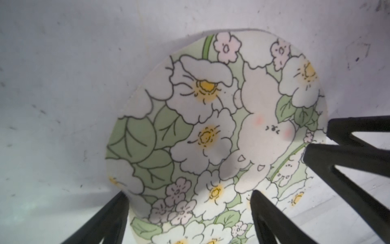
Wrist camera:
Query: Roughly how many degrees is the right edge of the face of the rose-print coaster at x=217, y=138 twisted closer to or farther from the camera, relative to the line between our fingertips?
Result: farther by 15 degrees
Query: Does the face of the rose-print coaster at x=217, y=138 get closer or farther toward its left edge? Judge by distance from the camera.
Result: closer
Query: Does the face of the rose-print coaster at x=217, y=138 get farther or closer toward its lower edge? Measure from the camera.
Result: farther
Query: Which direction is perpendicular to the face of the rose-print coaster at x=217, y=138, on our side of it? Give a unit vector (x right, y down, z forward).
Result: (0.27, 0.29, -0.92)
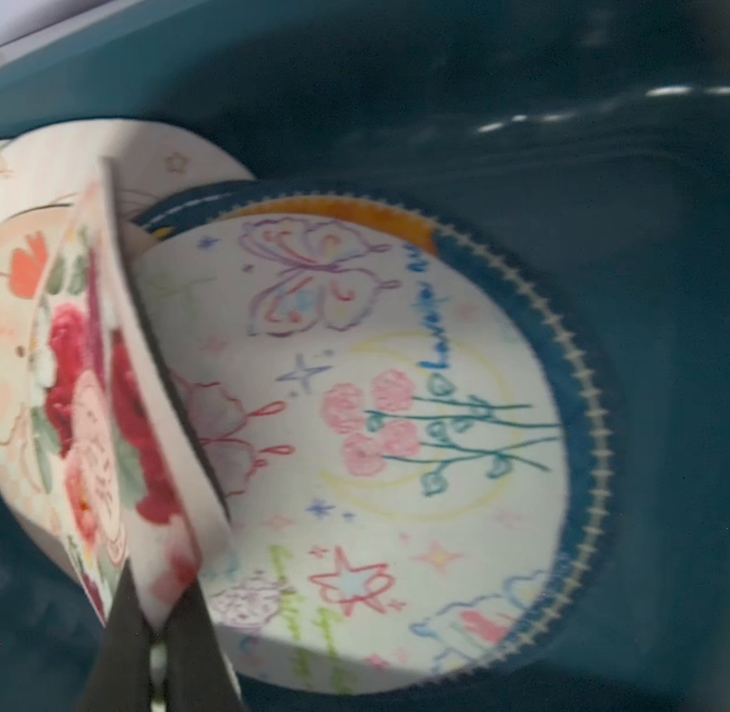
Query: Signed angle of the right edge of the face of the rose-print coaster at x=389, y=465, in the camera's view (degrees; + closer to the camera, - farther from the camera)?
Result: -5
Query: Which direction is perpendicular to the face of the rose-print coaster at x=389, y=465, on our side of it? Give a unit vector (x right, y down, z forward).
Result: (0.06, 0.06, -1.00)
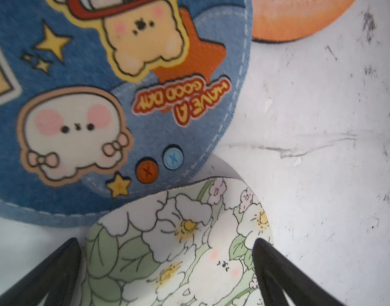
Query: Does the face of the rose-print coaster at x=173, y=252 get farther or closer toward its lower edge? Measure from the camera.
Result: farther
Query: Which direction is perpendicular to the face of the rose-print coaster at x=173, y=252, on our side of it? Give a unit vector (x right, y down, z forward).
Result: (0.47, 0.16, -0.87)
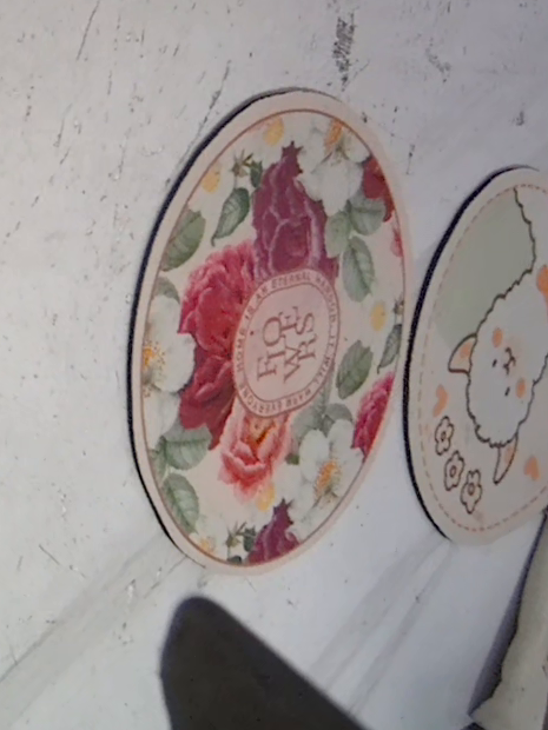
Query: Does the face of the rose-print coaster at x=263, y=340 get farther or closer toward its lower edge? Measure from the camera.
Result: farther
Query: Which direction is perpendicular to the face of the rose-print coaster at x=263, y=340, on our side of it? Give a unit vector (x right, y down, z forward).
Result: (0.84, 0.21, -0.50)
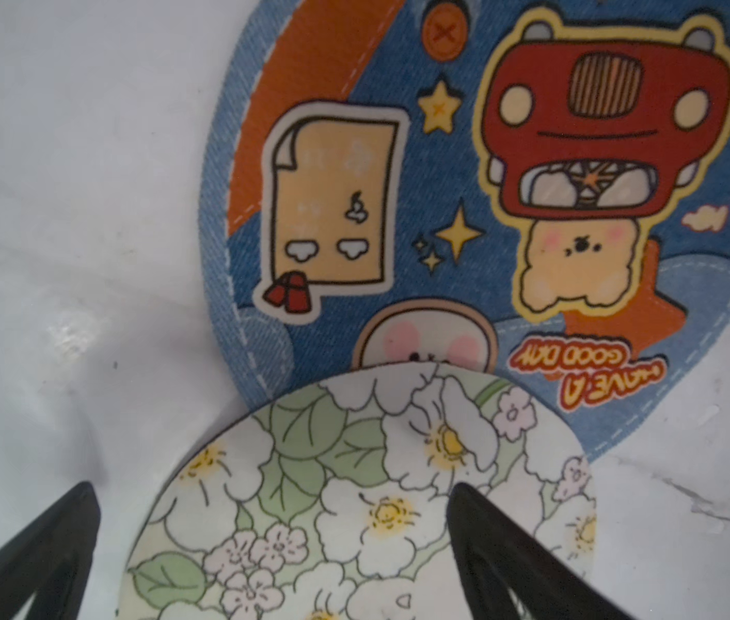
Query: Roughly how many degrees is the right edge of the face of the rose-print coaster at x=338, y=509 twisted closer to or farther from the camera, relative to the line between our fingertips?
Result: farther by 9 degrees
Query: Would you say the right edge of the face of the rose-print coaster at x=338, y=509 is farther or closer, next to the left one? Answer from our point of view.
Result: farther
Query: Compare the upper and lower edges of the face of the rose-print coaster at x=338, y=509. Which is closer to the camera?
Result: upper
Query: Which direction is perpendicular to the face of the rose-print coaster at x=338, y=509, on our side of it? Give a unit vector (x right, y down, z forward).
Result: (0.37, 0.24, -0.90)
